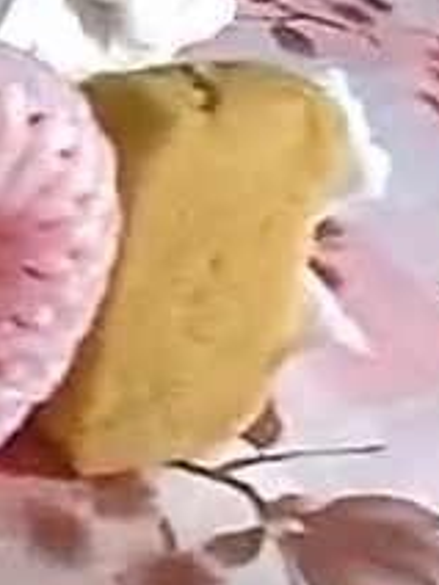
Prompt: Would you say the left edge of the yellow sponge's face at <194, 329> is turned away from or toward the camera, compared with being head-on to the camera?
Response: Toward the camera.

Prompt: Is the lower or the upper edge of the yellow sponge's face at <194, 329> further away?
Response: The lower edge.

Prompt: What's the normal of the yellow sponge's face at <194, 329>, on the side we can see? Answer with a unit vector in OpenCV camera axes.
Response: (0.58, 0.55, -0.61)

